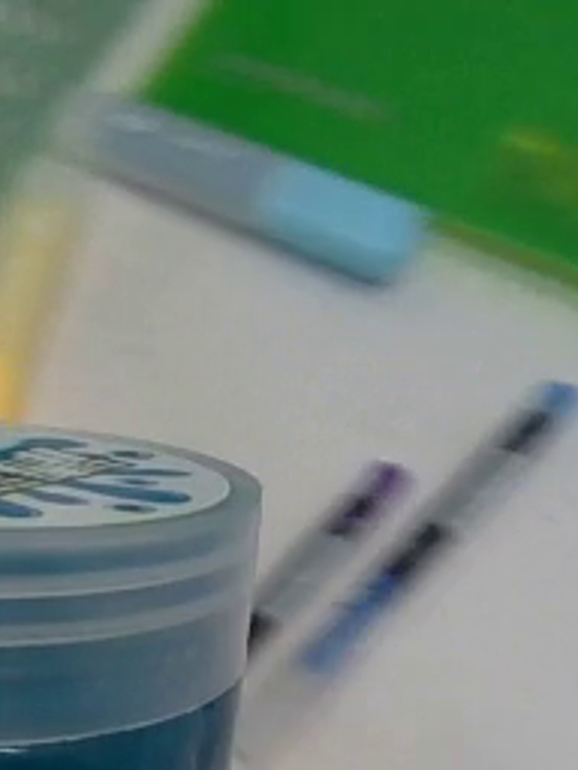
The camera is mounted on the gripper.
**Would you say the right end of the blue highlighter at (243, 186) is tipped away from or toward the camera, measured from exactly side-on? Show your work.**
Ends: right (415, 254); left (73, 120)
Axis, left to right (right, down, forward): (0.90, 0.41, -0.17)
Result: Toward.

